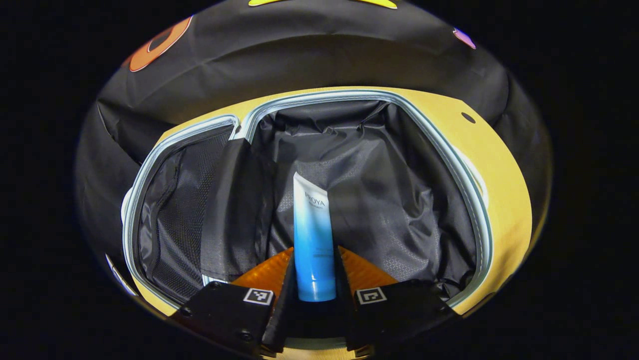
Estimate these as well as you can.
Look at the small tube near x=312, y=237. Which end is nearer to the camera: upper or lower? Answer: the lower end
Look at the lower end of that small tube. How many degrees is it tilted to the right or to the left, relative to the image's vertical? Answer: 4 deg to the right
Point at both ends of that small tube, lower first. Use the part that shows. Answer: x=317, y=301 and x=308, y=171
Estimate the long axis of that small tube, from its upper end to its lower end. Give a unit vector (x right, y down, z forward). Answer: [0.08, 0.74, -0.67]
